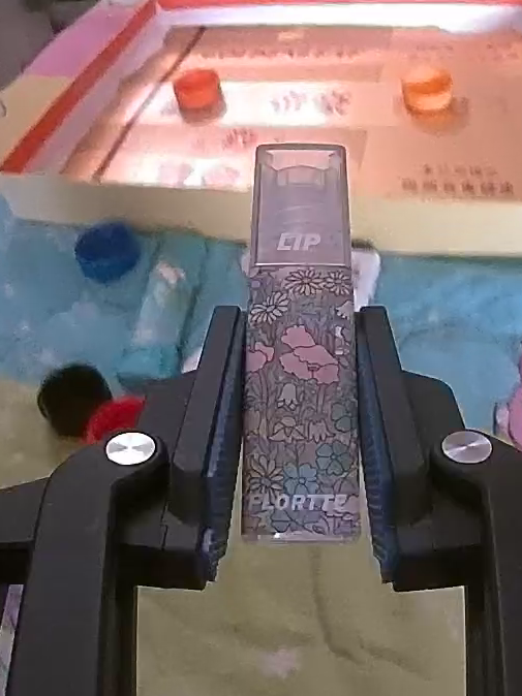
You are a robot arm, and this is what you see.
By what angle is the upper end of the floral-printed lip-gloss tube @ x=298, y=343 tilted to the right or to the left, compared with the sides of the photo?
1 degree left.
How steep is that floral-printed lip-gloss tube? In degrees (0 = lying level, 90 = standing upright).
18 degrees.
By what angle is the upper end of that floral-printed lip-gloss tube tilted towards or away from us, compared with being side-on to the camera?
20 degrees away.
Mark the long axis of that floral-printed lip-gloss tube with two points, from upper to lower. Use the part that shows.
x=295, y=143 and x=302, y=541
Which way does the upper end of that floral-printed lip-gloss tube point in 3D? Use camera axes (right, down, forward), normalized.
[0.01, -0.95, 0.30]
